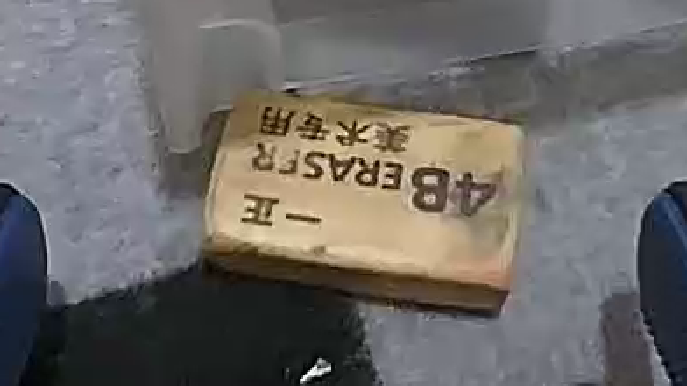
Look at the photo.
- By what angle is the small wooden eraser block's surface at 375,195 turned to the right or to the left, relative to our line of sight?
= 4° right
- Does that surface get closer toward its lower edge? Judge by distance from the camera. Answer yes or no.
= Yes
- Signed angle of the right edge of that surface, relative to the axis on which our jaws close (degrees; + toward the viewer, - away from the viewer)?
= -2
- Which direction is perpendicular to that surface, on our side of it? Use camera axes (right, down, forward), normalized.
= [0.04, -0.40, -0.92]
